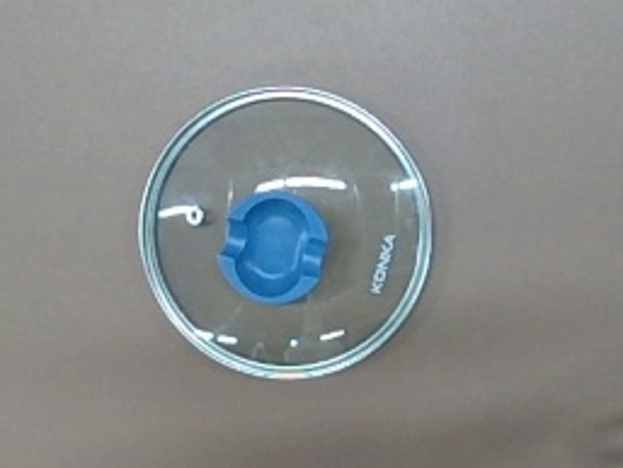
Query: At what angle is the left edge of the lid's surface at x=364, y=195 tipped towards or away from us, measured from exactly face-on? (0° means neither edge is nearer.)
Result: Away from us by 1 degree
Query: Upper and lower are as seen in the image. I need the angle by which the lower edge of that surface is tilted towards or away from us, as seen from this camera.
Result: Away from us by 5 degrees
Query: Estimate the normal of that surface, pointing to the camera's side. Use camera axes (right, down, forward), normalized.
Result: x=-0.08, y=0.12, z=-0.99
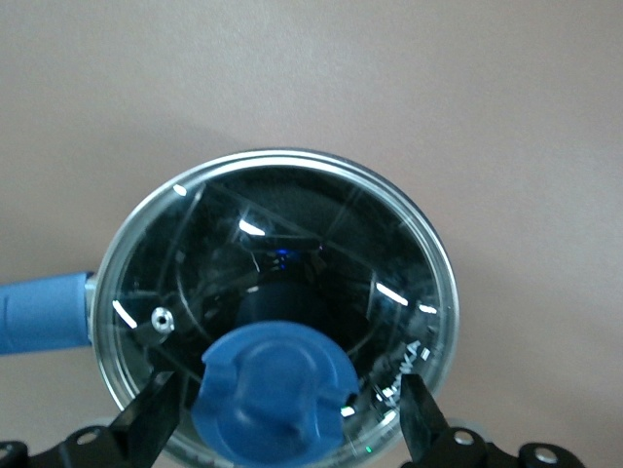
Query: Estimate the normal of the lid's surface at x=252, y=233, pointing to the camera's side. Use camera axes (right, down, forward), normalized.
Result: x=0.00, y=0.08, z=-1.00
